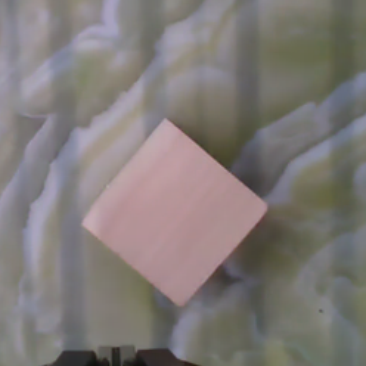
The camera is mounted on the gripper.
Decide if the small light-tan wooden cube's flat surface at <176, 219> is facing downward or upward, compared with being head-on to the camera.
Down.
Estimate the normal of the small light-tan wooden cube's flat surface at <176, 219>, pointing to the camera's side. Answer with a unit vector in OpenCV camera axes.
(0.01, 0.09, -1.00)
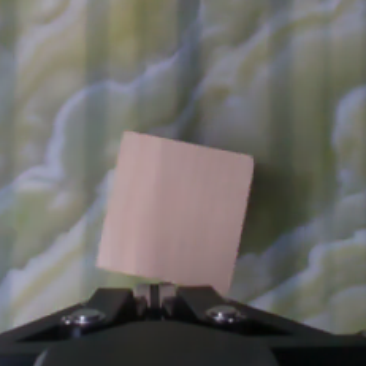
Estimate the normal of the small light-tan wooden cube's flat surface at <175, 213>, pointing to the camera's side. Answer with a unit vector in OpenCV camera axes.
(-0.15, -0.01, -0.99)
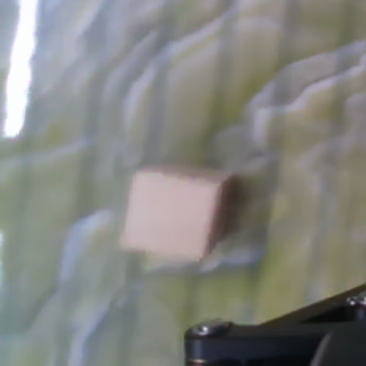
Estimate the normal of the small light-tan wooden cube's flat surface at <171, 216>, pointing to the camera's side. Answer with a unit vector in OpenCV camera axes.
(-0.26, 0.16, -0.95)
